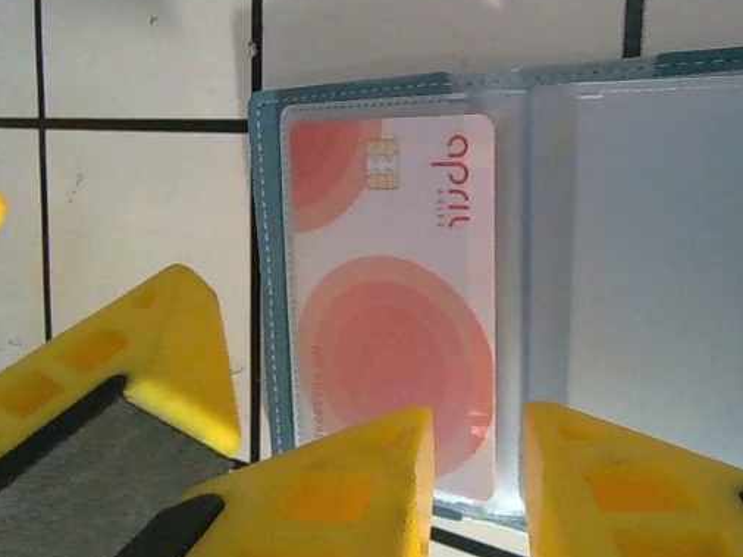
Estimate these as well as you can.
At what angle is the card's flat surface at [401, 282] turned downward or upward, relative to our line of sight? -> Down by 11°.
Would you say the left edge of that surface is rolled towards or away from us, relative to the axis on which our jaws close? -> Away.
